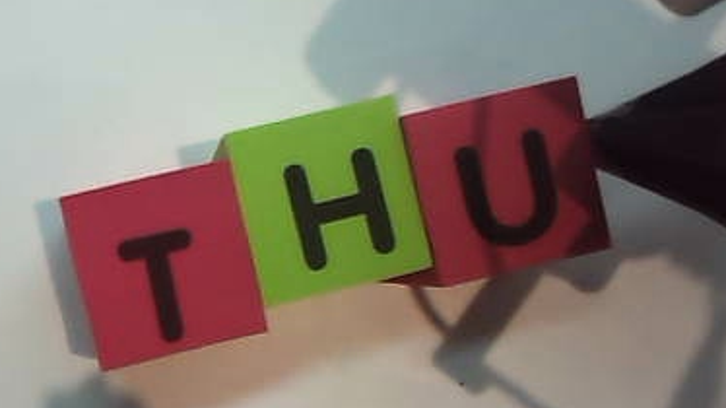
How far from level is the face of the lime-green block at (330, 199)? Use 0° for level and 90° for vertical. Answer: 2 deg
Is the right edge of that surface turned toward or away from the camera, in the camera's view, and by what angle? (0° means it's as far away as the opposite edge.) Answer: Away by 11 deg
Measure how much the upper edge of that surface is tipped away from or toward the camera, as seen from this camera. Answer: Away by 8 deg
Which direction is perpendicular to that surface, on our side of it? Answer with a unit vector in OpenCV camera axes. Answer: [0.22, -0.13, -0.97]
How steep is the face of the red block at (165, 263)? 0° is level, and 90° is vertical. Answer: 2 deg
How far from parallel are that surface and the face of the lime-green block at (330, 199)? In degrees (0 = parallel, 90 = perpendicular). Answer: 2 deg
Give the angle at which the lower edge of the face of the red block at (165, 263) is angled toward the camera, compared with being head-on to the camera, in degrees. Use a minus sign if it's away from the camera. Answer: 1
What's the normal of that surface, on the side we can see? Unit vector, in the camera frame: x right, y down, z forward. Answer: [0.21, -0.09, -0.97]
